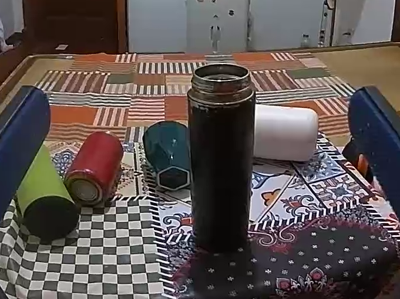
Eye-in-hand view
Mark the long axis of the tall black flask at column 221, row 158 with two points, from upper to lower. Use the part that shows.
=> column 223, row 62 and column 218, row 253
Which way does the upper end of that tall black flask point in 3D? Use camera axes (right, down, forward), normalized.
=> x=0.00, y=-0.87, z=-0.49
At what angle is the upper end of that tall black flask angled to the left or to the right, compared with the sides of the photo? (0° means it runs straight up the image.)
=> right by 2°
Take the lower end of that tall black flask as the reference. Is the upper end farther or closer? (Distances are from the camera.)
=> closer
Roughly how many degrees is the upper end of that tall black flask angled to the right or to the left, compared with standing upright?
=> 0°
